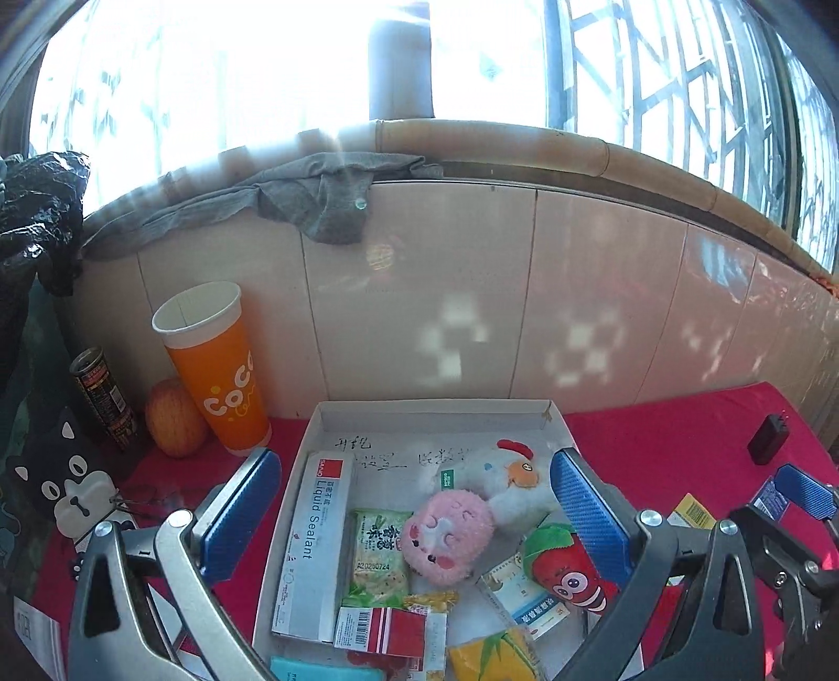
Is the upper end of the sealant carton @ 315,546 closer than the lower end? No
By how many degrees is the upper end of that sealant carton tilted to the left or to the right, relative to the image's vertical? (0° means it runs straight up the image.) 9 deg to the right
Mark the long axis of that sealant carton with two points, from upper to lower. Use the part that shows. 333,450 and 302,640
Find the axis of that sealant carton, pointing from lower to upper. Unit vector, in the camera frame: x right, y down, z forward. [-0.02, -0.53, 0.85]
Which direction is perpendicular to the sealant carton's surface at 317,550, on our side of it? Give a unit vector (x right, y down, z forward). [0.00, -0.85, -0.53]
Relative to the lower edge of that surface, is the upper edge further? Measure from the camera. Yes
